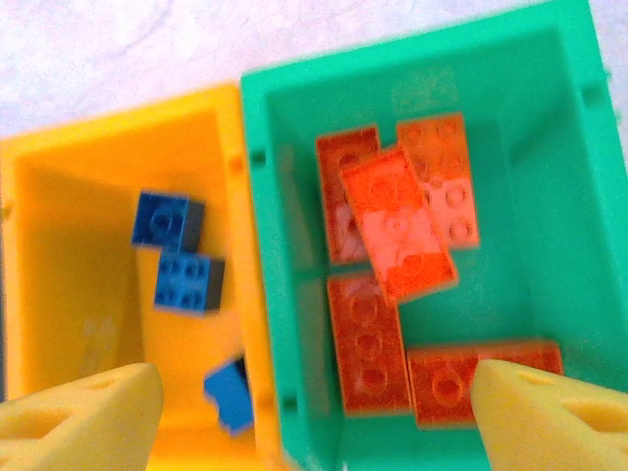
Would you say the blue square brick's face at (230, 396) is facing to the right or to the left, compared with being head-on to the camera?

left

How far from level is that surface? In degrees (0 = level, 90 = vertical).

1 degree

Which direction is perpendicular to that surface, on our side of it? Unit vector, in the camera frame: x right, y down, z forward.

(-0.22, -0.08, -0.97)

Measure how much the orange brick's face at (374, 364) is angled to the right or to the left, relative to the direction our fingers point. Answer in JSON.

{"direction": "left", "degrees": 14}

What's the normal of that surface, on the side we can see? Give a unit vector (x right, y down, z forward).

(-0.21, -0.11, -0.97)

